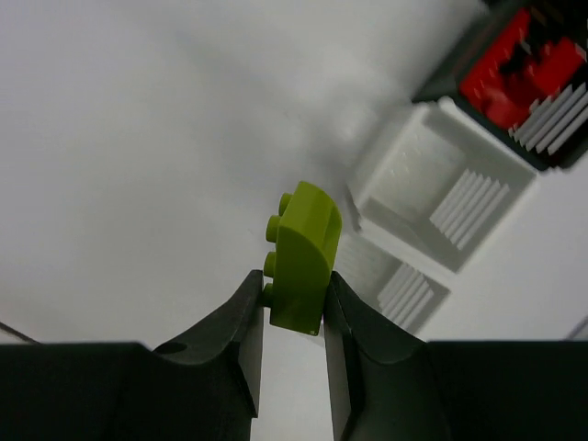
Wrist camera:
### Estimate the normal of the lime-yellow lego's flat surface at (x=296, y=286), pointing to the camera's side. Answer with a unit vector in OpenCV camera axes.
x=-0.14, y=0.51, z=-0.85

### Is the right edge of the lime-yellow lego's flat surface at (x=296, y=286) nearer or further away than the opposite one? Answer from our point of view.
Nearer

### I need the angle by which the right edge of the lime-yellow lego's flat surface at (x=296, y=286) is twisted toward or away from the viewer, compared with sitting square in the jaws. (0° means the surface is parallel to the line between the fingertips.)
8° toward

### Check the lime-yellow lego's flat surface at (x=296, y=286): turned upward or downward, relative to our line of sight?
Down

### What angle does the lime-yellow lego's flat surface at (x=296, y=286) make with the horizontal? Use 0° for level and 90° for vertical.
15°

